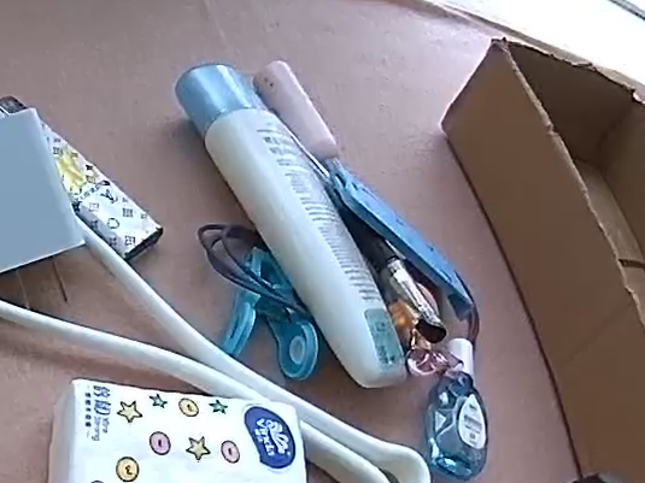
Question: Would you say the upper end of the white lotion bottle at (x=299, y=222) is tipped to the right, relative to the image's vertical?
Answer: Nope

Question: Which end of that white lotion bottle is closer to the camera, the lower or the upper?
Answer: The lower end

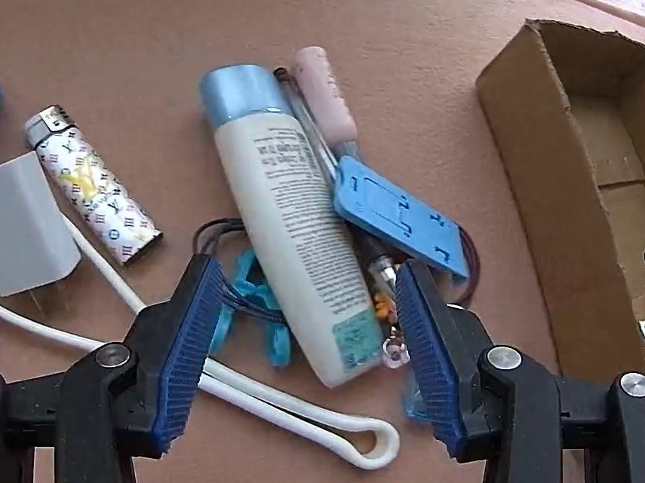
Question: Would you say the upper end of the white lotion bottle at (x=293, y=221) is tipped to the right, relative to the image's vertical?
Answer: Nope

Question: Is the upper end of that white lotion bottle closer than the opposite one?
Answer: Nope

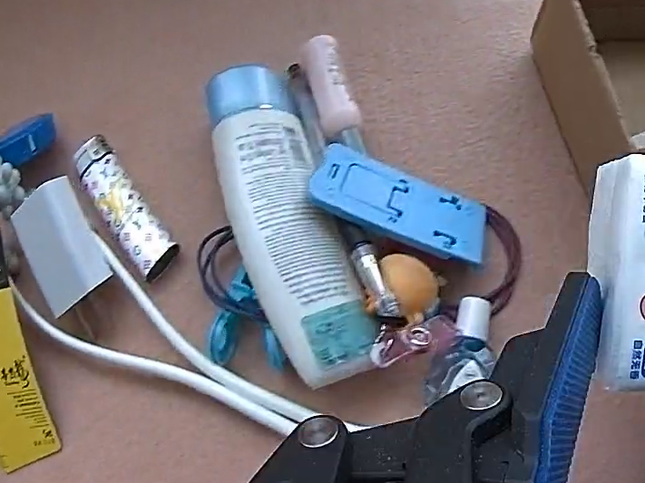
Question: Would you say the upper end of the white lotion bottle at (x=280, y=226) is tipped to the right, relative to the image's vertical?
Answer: Nope

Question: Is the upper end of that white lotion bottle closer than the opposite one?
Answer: Nope

